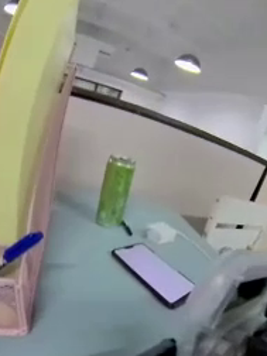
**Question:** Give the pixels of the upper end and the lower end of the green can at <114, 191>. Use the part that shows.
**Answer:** <124, 156> and <106, 227>

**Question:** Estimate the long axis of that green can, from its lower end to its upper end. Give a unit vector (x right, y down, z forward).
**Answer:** [0.27, -0.92, -0.27]

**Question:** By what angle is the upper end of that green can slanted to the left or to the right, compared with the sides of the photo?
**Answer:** 14° right

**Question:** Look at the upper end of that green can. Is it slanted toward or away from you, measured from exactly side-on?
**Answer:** Toward

